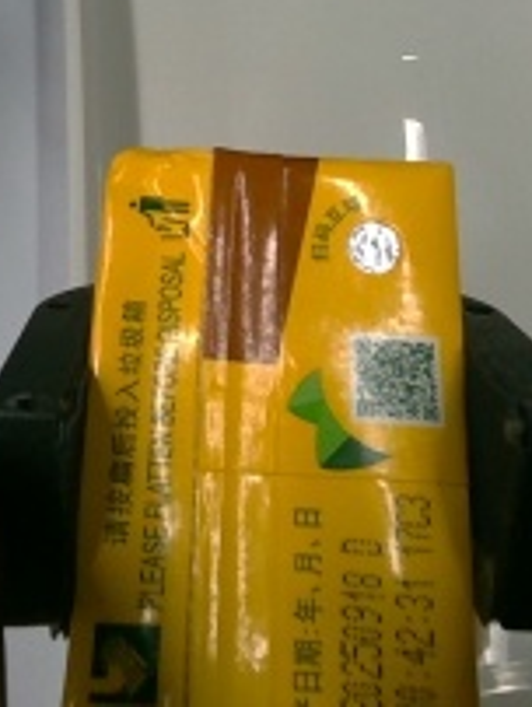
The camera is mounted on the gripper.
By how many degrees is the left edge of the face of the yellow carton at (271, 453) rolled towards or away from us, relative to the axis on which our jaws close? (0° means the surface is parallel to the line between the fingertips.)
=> Away from us by 2 deg.
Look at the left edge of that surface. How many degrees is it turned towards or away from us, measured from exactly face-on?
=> Towards us by 4 deg.
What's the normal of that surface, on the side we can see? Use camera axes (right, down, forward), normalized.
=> (0.07, -0.20, -0.98)
